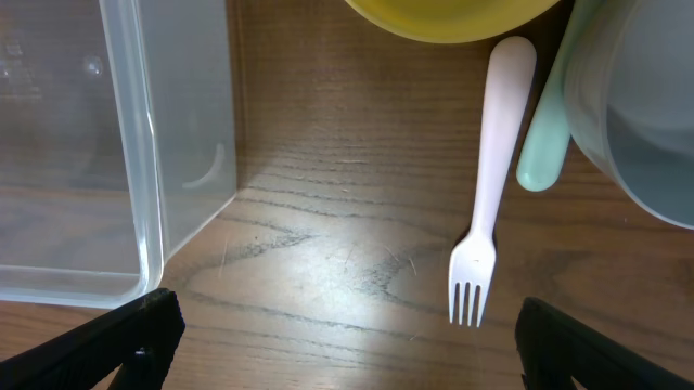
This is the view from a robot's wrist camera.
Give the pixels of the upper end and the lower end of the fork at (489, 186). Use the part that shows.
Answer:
(517, 37) and (462, 325)
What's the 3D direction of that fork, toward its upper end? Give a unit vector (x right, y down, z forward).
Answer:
(0.05, -0.94, -0.33)
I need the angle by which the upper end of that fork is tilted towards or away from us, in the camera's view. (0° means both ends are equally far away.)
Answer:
Towards us by 18 degrees
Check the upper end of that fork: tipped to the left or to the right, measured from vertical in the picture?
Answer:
To the right
